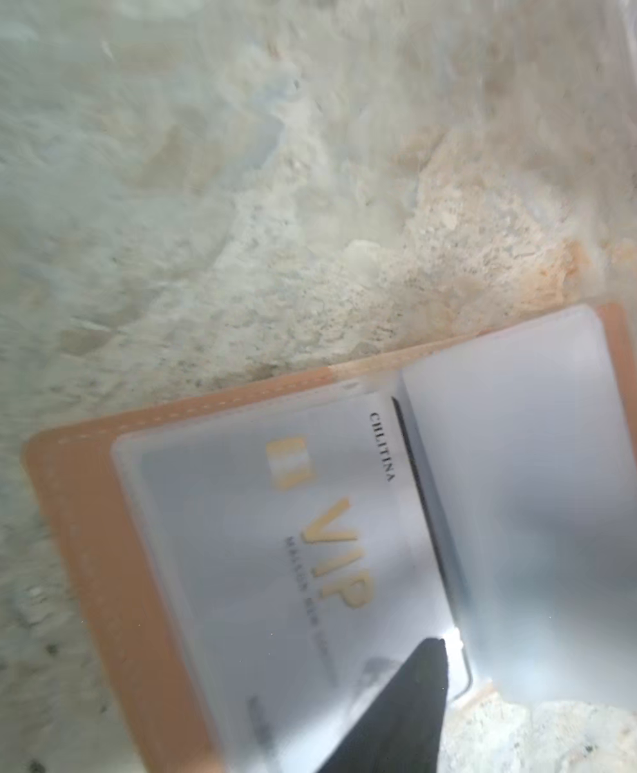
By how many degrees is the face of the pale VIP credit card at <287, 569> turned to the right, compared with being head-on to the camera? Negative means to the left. -2
